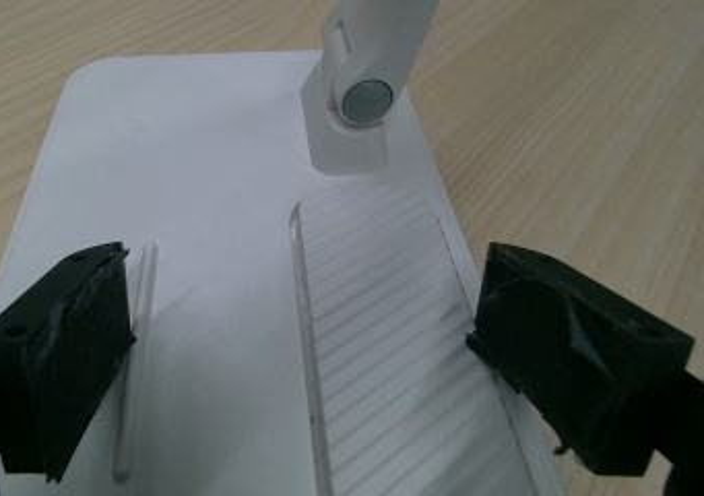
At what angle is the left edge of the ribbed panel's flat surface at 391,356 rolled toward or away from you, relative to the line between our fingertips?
2° toward.
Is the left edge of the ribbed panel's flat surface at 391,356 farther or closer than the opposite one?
Closer.
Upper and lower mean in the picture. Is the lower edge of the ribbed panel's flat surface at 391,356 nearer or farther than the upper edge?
Nearer.
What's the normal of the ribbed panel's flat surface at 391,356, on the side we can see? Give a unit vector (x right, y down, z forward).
[0.18, -0.60, -0.78]
